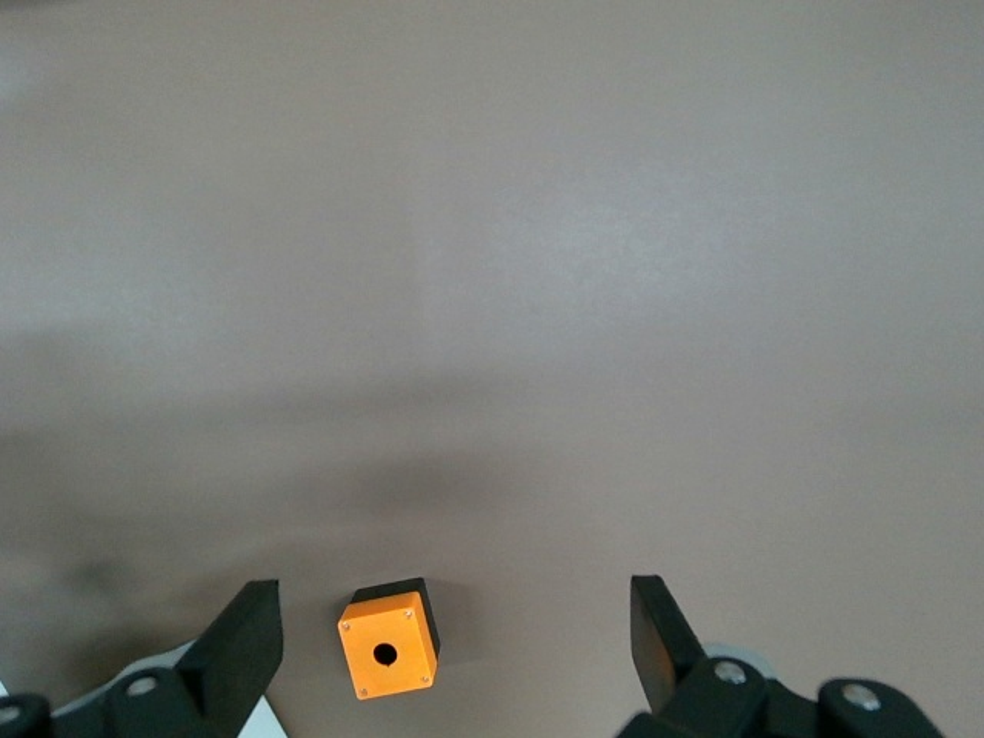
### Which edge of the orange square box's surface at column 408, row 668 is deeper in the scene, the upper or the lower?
Lower

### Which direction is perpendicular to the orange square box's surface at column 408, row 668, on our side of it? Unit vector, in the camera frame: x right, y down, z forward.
[-0.01, 0.11, -0.99]

